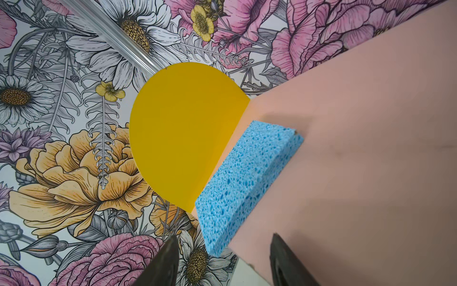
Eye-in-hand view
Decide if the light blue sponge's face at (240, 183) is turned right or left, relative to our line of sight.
Left.

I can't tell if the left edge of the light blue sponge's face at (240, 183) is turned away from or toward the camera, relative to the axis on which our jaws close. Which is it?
Away from the camera.

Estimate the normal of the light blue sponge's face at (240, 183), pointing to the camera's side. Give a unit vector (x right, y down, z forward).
(-0.72, -0.56, -0.42)

